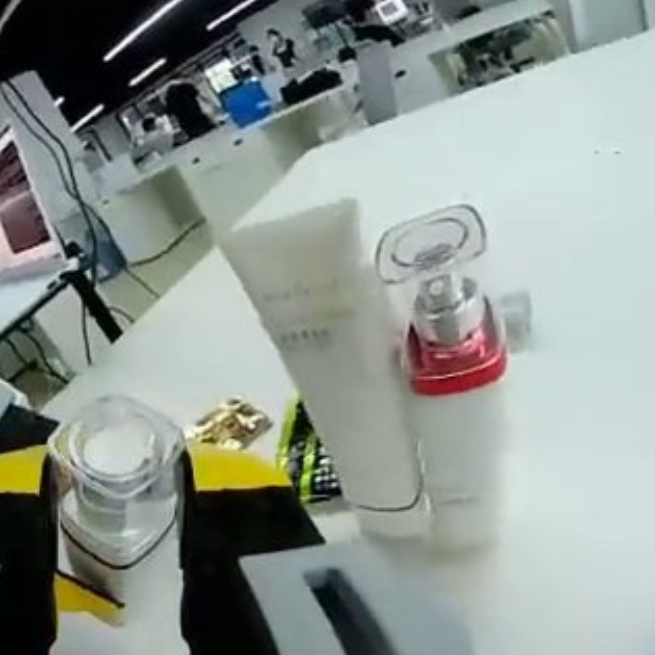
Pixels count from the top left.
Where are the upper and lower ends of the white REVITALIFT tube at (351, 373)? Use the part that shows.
(285, 206) and (396, 543)
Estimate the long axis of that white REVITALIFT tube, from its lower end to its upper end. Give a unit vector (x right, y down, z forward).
[-0.33, -0.82, -0.46]
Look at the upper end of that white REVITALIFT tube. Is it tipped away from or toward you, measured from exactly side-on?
Toward.
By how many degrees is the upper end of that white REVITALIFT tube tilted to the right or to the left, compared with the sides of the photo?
Left by 18°.
